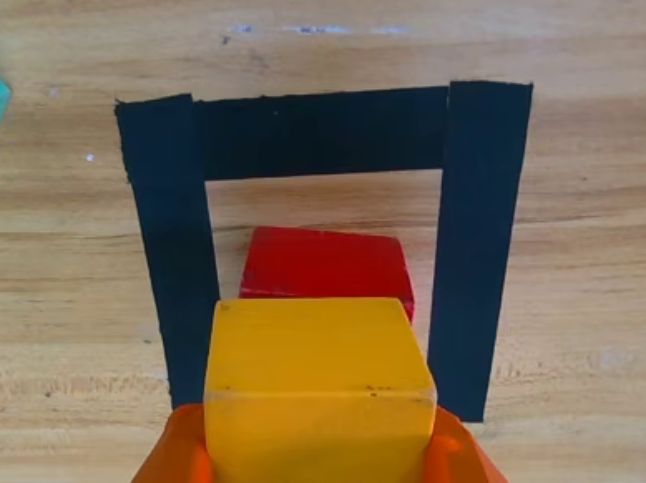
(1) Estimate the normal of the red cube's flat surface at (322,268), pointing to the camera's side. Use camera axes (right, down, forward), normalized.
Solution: (0.09, -0.88, -0.46)
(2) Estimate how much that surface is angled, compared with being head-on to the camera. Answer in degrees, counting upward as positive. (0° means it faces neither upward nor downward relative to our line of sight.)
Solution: 60
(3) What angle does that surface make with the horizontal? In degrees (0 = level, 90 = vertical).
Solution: 84°.
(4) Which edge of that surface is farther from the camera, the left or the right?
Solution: Right.
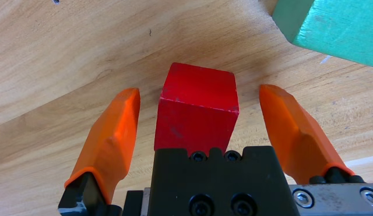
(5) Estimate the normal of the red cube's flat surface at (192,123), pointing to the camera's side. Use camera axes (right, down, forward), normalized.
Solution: (-0.11, 0.58, -0.81)
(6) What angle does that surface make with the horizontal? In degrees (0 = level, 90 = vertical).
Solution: 2°.
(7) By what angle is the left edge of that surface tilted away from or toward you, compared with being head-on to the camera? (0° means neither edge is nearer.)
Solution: 6° away.
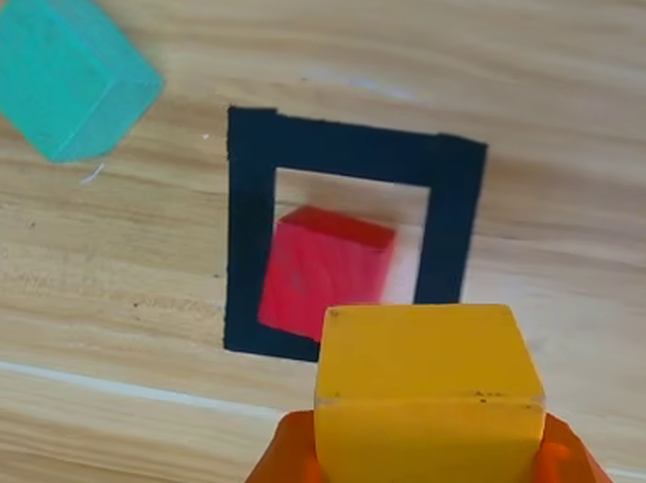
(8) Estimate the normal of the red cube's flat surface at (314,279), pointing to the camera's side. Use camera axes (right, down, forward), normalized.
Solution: (-0.27, 0.13, -0.95)
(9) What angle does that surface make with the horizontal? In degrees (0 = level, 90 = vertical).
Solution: 5°.
